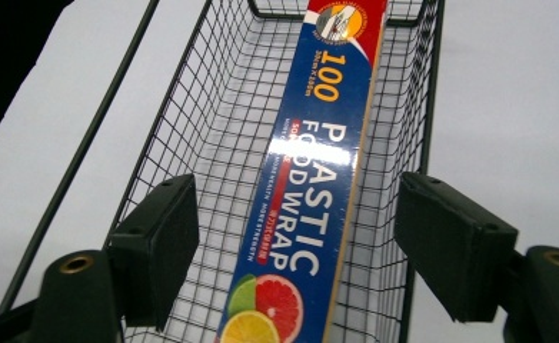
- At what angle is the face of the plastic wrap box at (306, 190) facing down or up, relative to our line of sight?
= up by 17°
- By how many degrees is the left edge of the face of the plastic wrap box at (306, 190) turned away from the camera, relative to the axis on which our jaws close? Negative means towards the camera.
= 11
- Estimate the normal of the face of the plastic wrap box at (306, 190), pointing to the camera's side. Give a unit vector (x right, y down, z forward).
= [-0.16, -0.35, -0.92]
